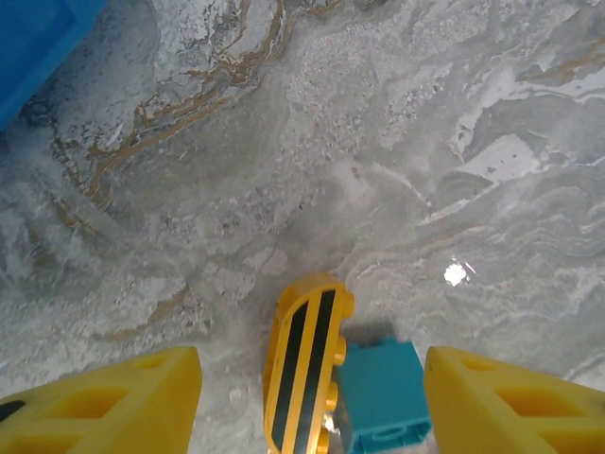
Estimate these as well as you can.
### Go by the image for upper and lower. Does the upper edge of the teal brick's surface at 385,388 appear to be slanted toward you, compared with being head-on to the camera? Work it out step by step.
Normal (right, down, forward): x=-0.05, y=-0.71, z=-0.70
Result: no

